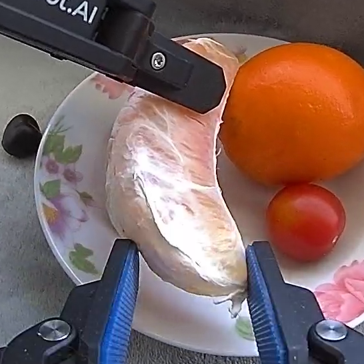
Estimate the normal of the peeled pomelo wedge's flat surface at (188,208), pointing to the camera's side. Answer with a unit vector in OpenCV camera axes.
(0.51, -0.54, -0.67)
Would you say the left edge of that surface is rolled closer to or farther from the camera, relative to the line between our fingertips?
Closer to the camera
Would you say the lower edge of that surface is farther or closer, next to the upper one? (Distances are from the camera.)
Closer
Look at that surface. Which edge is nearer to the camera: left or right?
The left edge
